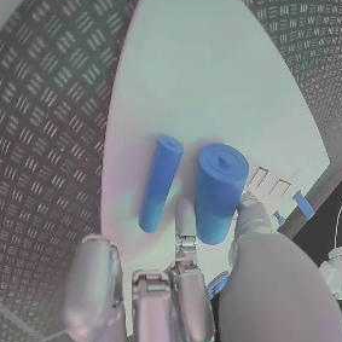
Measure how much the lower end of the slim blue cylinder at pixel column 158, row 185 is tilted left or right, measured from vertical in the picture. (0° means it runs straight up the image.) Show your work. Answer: Ends: lower column 145, row 232; upper column 173, row 138
Result: left by 16°
